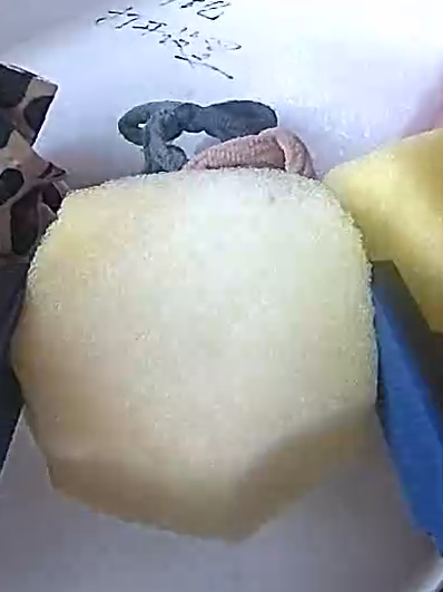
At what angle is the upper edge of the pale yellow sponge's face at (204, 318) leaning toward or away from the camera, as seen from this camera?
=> 24° away from the camera
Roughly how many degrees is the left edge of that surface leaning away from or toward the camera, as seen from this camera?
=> 7° away from the camera
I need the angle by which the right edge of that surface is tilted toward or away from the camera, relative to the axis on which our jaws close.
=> 7° toward the camera
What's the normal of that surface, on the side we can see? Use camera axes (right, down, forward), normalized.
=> (-0.09, -0.44, -0.89)
